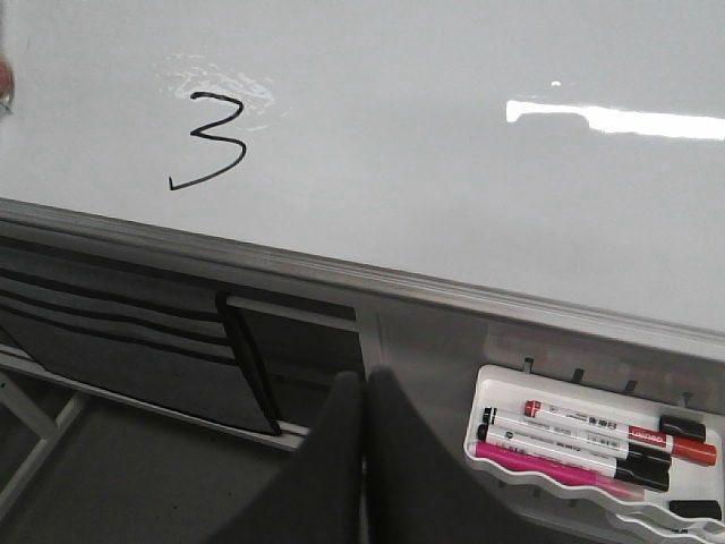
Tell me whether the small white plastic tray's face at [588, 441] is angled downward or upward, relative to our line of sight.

Upward.

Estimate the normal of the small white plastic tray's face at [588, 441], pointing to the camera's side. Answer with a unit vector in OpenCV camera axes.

(-0.12, -0.56, -0.82)

